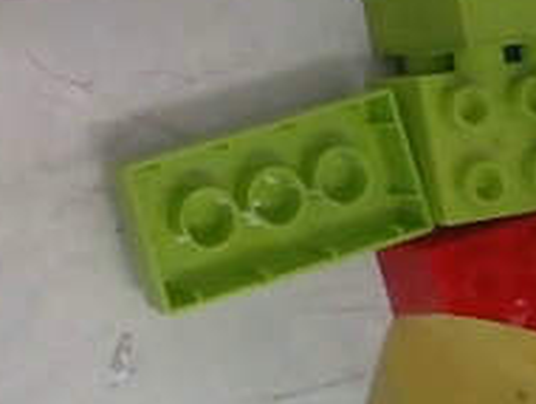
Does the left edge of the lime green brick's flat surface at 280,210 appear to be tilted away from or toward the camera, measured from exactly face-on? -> Toward the camera
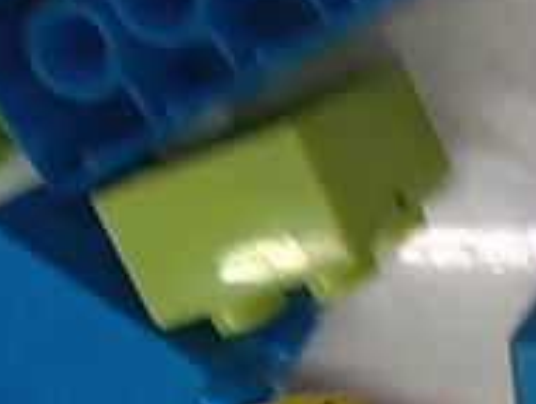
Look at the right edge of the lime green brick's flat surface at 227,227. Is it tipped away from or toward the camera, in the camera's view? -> Toward the camera
